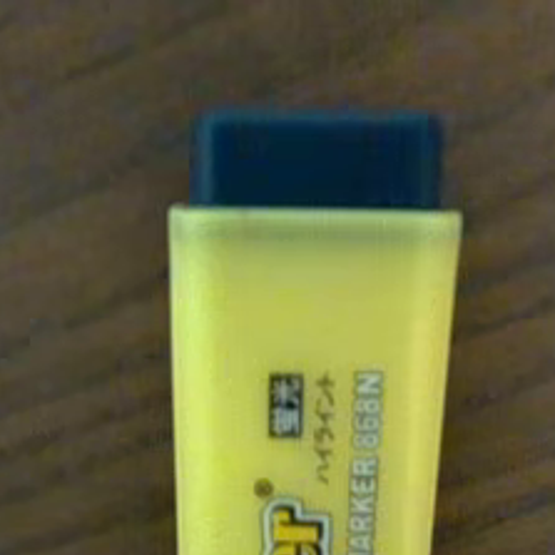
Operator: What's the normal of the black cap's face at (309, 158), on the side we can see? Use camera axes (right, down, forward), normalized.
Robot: (-0.06, -0.13, -0.99)
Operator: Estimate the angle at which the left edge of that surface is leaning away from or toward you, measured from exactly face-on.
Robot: 1° away
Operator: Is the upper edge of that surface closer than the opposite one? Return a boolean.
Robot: false
